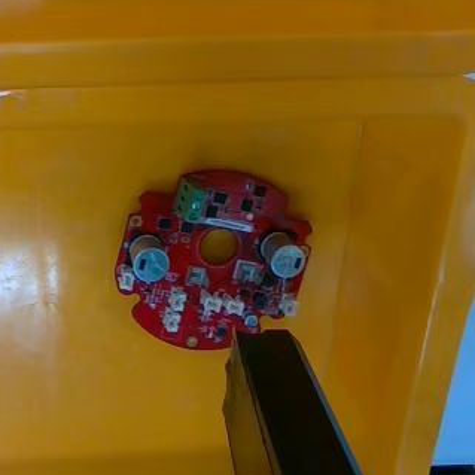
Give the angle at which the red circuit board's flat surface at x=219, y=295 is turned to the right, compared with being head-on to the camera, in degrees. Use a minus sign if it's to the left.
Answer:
16
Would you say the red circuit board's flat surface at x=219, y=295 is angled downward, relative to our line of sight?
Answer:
yes
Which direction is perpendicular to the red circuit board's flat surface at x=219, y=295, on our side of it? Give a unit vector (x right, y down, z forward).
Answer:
(0.27, 0.39, -0.88)
